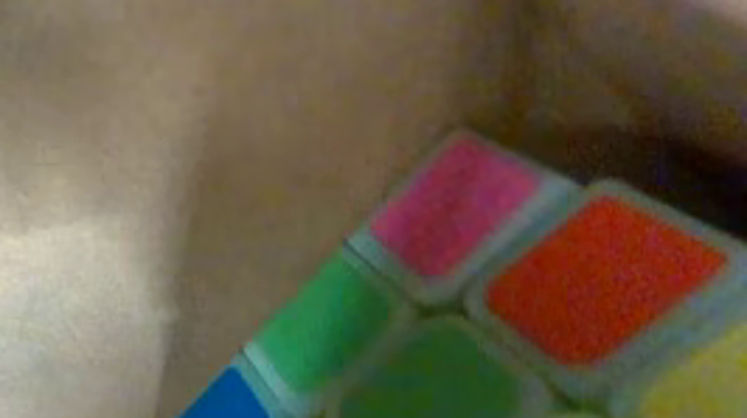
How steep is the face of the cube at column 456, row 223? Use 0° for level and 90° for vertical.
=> 89°.
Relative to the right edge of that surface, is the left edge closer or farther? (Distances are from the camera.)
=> Farther.
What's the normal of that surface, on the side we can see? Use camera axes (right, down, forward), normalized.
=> x=-0.61, y=-0.53, z=-0.59
